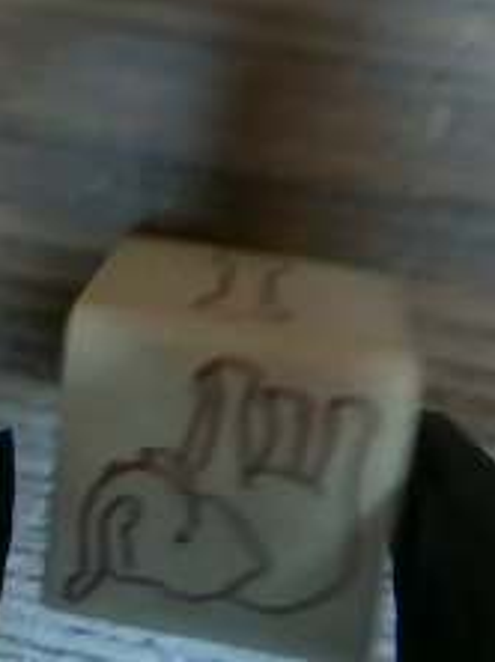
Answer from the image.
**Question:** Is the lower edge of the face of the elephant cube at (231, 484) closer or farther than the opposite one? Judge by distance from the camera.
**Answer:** farther

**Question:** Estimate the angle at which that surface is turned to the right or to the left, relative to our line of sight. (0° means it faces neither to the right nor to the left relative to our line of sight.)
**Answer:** left by 4°

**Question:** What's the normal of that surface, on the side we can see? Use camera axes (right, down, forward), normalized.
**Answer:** (-0.05, 0.22, -0.97)

